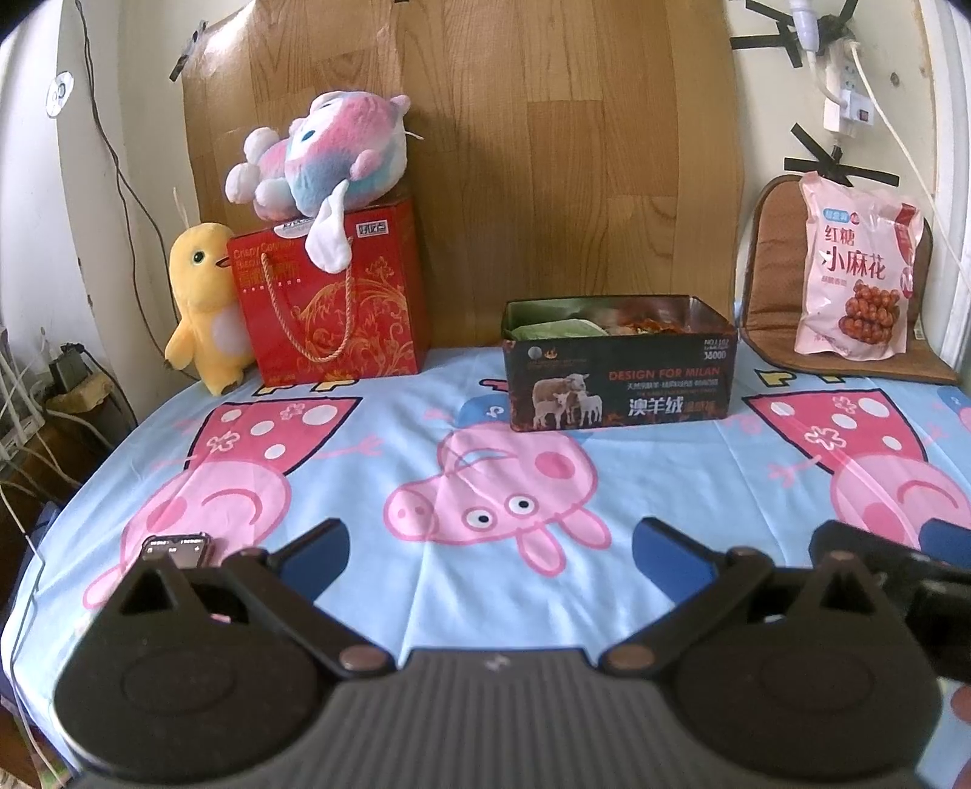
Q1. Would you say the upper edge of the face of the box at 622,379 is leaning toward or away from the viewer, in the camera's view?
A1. Toward

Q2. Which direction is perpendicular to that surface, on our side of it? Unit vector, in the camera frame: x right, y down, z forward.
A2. x=-0.05, y=0.45, z=-0.89

